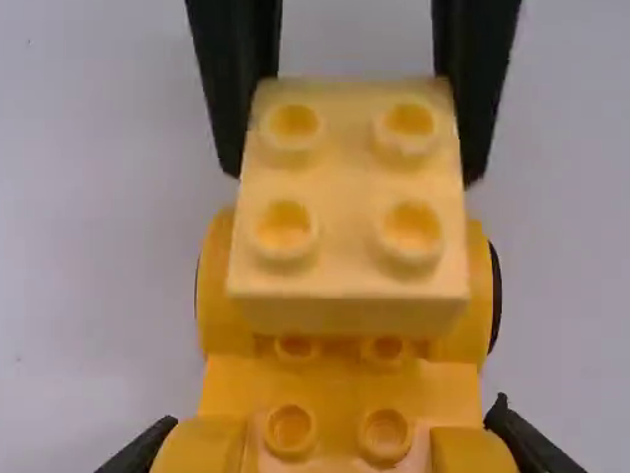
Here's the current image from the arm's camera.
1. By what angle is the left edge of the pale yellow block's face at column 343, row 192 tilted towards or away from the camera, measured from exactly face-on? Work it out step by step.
Normal (right, down, forward): x=-0.06, y=-0.41, z=-0.91
Result: 0 degrees.
